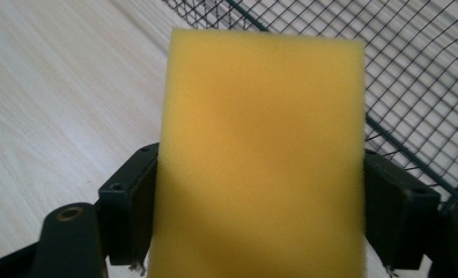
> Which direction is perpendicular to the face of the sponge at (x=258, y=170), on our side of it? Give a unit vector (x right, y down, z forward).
[0.02, -0.09, -1.00]
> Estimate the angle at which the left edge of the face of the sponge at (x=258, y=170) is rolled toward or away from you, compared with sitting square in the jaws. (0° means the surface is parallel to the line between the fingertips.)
Toward me by 1 deg.
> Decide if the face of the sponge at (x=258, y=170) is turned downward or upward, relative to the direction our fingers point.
Upward.
